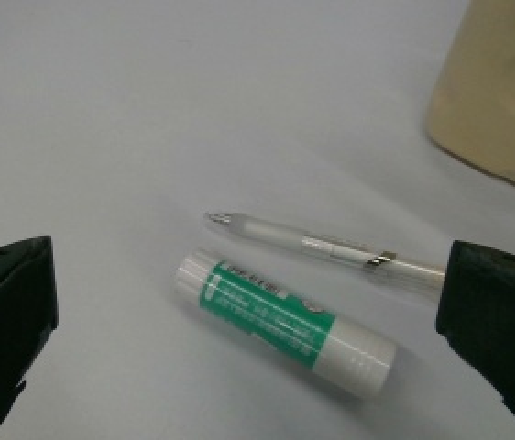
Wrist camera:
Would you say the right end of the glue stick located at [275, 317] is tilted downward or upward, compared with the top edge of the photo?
Down
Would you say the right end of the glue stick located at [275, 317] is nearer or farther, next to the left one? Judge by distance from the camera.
Nearer
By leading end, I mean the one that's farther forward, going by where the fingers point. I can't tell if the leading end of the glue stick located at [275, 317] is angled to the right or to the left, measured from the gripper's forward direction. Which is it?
Left
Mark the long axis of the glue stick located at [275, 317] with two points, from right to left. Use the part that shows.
[385, 377] and [180, 265]
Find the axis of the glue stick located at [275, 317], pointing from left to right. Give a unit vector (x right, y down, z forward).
[0.88, 0.40, -0.27]
